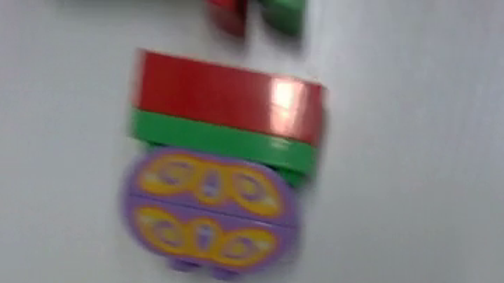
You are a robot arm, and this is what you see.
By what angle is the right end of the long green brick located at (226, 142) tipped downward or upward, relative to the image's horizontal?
11° down
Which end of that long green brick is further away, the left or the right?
left
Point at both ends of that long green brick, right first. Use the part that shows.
(316, 160) and (132, 123)
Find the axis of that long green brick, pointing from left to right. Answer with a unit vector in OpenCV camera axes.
[0.97, 0.18, -0.16]
